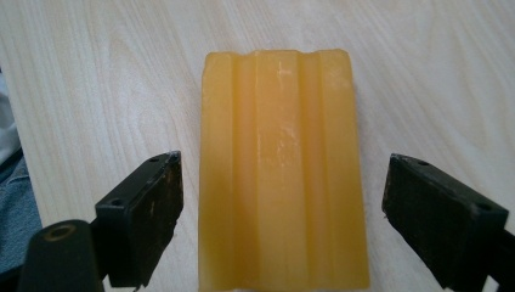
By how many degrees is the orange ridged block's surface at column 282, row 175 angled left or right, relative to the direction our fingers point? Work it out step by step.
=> Normal (right, down, forward): [-0.03, -0.19, -0.98]
Fingers: [-0.01, -0.31, 0.95]
Result: left by 2°
